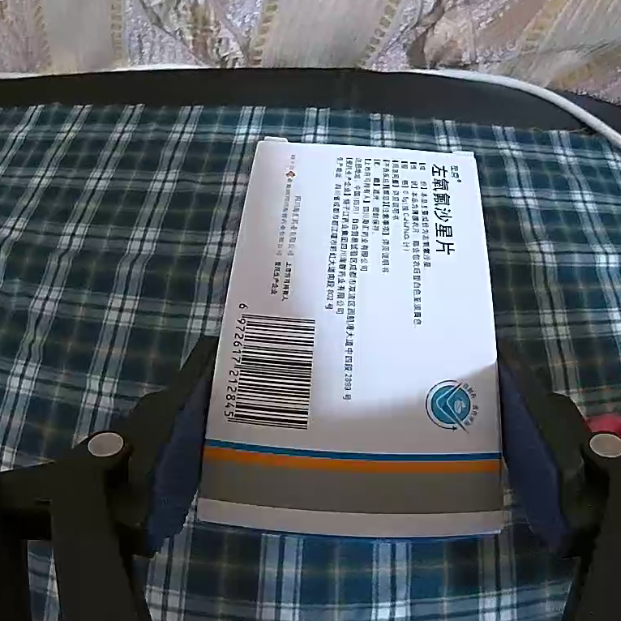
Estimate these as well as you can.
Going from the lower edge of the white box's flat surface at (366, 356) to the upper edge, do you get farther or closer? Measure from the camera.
Farther.
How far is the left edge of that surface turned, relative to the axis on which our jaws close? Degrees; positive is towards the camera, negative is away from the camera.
1
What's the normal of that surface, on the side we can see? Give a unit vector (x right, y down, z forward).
[-0.04, -0.38, -0.92]
